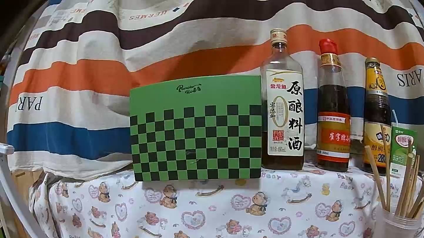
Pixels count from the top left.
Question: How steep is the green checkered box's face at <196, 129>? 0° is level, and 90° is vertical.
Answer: 86°

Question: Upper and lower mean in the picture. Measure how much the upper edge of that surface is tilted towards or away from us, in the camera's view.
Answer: 0°

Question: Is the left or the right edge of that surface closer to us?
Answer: Right

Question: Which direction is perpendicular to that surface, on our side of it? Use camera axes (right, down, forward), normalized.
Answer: [-0.12, -0.07, -0.99]

